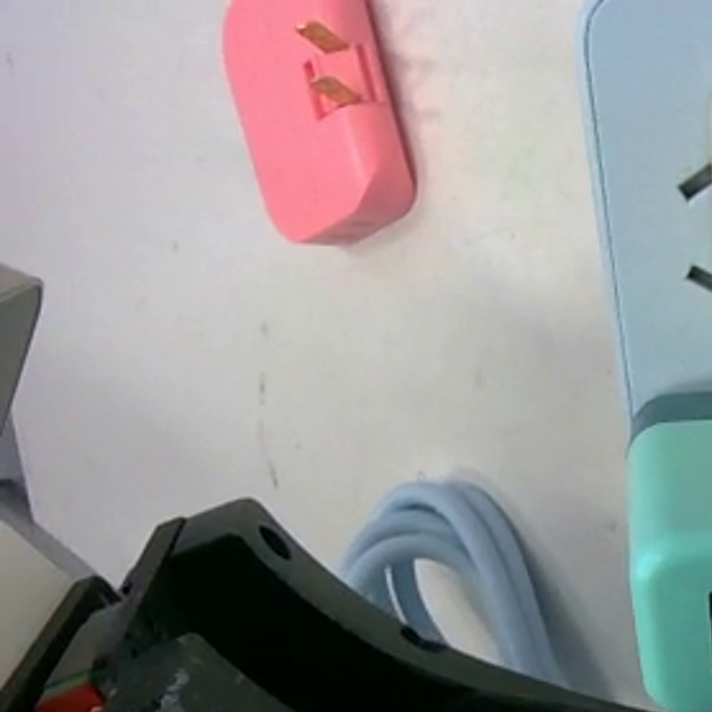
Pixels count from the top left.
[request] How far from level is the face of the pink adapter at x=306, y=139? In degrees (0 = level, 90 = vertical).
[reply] 3°
